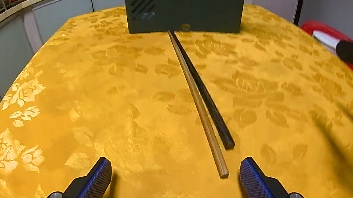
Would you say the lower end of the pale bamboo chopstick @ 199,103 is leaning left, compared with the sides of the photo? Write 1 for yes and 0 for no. 0
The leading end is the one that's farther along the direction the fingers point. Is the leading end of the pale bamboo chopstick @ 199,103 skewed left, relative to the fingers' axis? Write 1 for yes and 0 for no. 1
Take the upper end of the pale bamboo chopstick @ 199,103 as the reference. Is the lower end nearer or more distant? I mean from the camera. Nearer.
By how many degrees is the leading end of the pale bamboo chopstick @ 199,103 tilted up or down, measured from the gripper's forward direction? Up by 30 degrees.
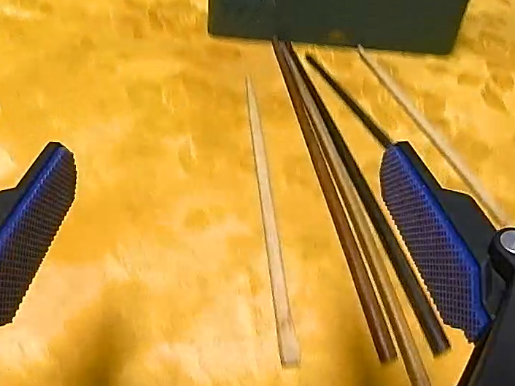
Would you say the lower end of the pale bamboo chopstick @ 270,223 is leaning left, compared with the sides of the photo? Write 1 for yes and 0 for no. 0
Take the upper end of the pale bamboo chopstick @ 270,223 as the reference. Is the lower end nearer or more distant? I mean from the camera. Nearer.
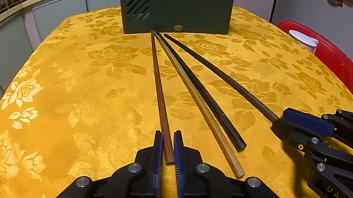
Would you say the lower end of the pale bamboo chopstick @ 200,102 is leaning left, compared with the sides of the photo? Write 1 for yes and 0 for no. 0
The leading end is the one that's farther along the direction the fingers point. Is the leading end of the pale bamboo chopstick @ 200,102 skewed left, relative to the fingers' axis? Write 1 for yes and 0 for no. 1
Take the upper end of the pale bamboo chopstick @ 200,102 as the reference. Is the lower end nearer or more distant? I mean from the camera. Nearer.
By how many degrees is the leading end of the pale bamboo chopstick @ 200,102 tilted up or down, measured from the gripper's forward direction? Up by 28 degrees.
